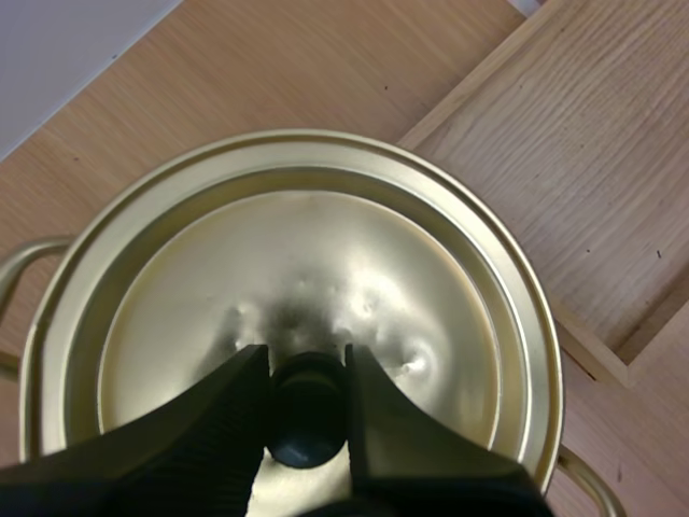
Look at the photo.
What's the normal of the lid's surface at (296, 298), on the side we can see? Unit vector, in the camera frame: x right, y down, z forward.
(0.04, -0.02, -1.00)

